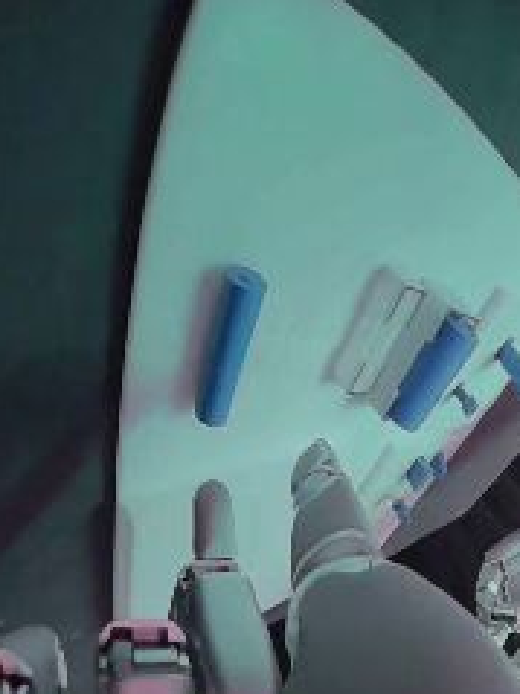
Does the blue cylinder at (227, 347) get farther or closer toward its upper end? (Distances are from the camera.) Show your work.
Ends: upper (248, 268); lower (209, 426)
Axis, lower to upper (right, down, forward): [0.30, -0.83, -0.46]
Result: closer
